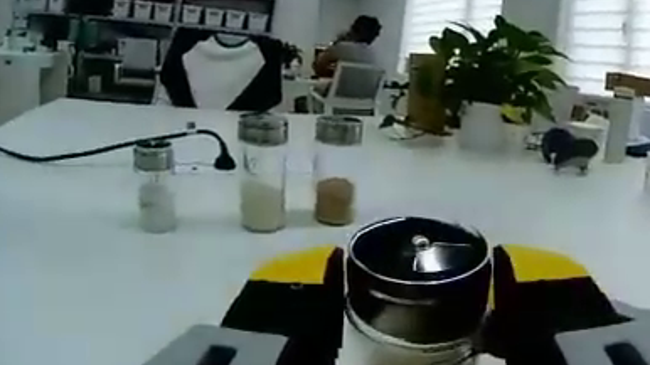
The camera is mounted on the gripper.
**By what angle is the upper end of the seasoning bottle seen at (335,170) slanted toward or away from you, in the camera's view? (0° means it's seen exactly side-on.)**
Toward by 17 degrees

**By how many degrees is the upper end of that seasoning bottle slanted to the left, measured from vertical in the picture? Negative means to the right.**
-2

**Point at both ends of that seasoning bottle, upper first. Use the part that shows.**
(338,116) and (334,224)

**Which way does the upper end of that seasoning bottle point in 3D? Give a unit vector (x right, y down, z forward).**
[0.04, -0.94, -0.32]

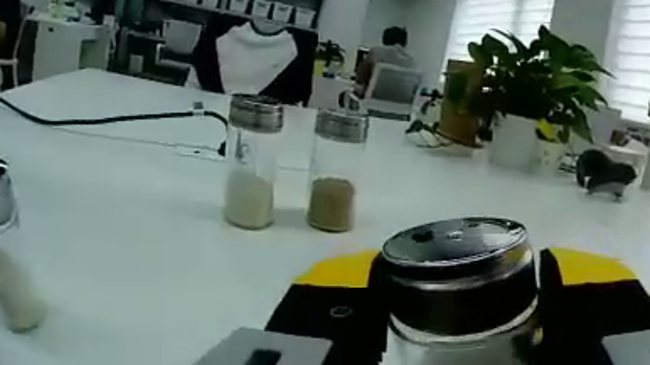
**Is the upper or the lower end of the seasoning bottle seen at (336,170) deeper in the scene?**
Lower

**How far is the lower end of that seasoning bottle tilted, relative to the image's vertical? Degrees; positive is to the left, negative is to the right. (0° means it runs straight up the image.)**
7

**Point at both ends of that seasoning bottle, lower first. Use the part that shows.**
(329,231) and (345,109)

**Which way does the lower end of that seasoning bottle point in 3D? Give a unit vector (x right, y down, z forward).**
[-0.13, 0.93, 0.34]

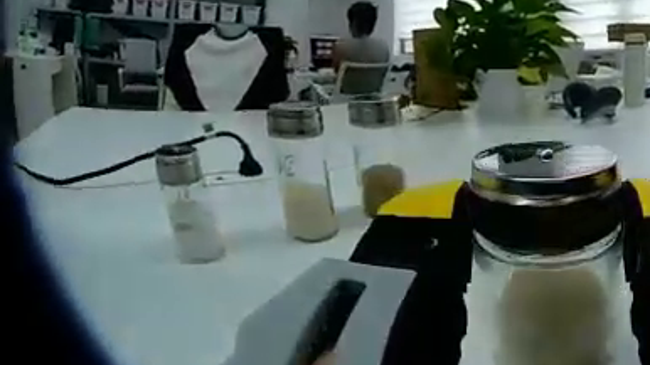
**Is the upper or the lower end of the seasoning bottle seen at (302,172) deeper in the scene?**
Lower

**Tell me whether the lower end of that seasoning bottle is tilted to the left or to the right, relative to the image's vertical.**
Right

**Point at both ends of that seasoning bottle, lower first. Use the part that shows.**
(317,241) and (293,101)

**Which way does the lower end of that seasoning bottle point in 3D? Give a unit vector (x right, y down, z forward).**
[0.11, 0.93, 0.34]

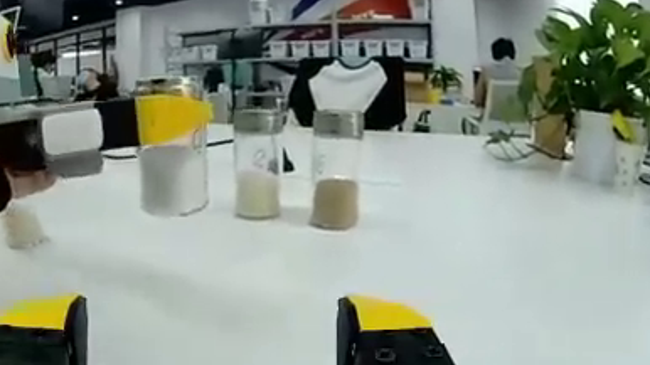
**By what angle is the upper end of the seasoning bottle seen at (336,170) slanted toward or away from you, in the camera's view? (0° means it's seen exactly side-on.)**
Toward by 15 degrees

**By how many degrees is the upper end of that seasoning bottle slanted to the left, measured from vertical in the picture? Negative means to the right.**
-3

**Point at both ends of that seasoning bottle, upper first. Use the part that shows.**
(338,111) and (331,229)

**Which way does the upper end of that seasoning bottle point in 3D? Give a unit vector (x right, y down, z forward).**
[0.05, -0.96, -0.28]

